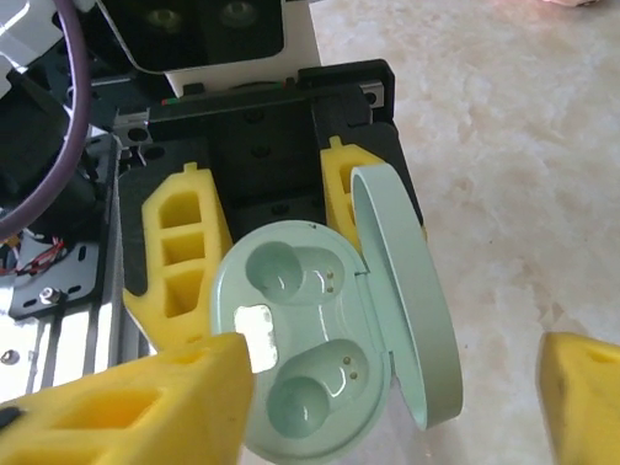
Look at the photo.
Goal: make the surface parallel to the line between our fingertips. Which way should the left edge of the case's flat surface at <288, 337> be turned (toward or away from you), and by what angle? Turn it away from me by 8°.
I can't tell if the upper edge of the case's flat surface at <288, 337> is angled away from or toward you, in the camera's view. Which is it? Away.
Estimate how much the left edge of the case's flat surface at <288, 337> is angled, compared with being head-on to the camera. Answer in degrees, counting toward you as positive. -3
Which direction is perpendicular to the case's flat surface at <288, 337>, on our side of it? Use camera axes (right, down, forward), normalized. (-0.02, -0.40, -0.92)
